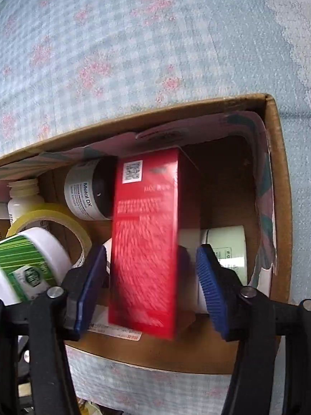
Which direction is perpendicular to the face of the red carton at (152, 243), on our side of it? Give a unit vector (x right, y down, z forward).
x=-0.36, y=-0.11, z=-0.93
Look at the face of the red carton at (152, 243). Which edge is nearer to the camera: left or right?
the right edge
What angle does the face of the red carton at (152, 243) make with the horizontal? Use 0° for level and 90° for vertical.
19 degrees
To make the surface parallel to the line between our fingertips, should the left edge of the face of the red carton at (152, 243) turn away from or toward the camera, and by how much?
turn it 23 degrees toward the camera
